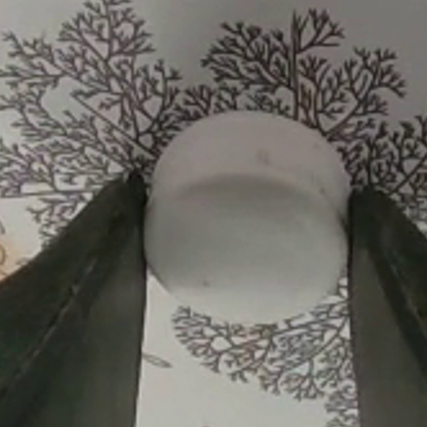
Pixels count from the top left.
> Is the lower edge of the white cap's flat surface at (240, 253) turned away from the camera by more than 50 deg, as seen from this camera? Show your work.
Normal (right, down, forward): (-0.06, 0.63, -0.78)
Result: no
